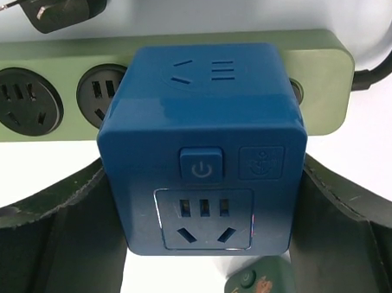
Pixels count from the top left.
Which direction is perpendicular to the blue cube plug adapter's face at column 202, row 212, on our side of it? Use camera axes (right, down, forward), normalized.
x=-0.04, y=0.55, z=-0.83

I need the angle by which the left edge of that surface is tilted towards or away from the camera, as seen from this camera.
2° away from the camera

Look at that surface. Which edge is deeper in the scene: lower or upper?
the lower edge

